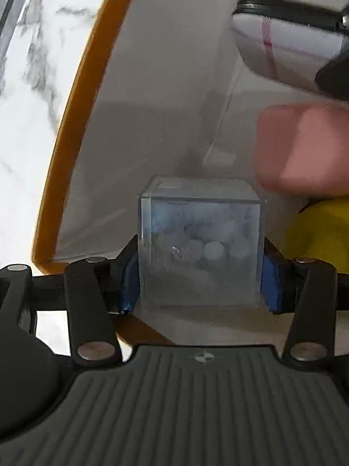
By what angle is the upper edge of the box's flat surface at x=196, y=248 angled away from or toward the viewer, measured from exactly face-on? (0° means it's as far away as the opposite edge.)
2 degrees toward the viewer
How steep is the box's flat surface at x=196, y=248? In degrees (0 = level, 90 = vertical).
29 degrees
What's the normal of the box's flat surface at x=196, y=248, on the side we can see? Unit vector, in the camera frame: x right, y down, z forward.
(-0.09, -0.01, -1.00)
